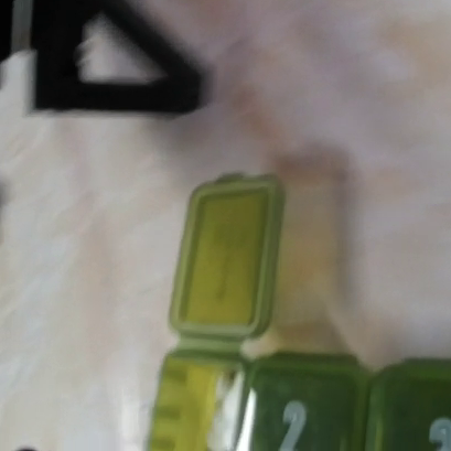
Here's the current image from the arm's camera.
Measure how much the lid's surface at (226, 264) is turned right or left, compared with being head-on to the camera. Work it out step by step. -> Normal (right, down, forward): (-0.59, -0.32, -0.74)
Result: 38 deg left
